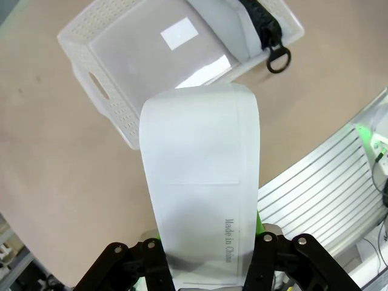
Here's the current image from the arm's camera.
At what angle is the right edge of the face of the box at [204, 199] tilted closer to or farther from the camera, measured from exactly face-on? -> 5° closer
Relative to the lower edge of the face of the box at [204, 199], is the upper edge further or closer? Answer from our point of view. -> closer
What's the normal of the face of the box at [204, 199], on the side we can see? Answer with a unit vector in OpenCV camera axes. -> [-0.12, 0.30, -0.95]
